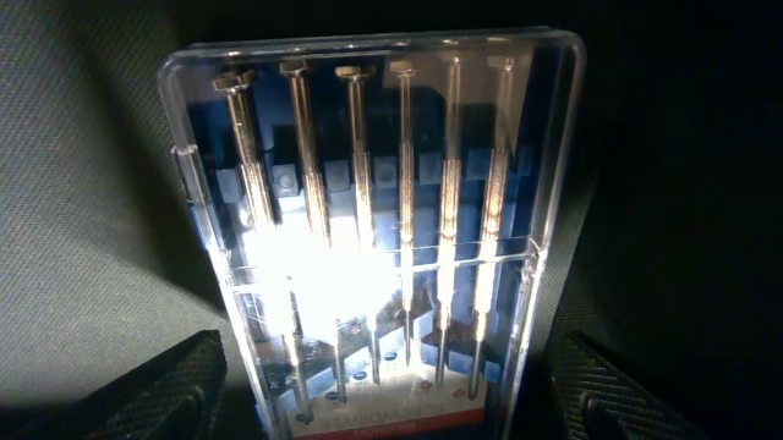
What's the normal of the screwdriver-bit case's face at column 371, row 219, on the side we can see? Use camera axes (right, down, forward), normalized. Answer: [0.20, 0.51, -0.83]
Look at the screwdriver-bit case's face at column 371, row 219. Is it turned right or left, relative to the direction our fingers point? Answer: right
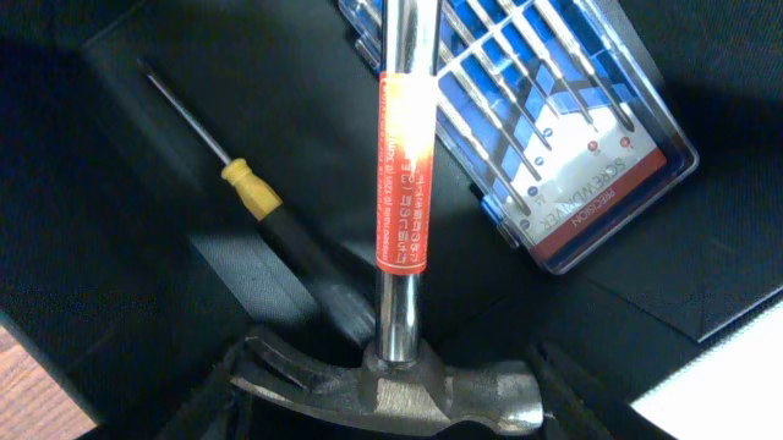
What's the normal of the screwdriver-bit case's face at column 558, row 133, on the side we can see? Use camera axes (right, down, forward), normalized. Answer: [0.06, 0.09, -0.99]
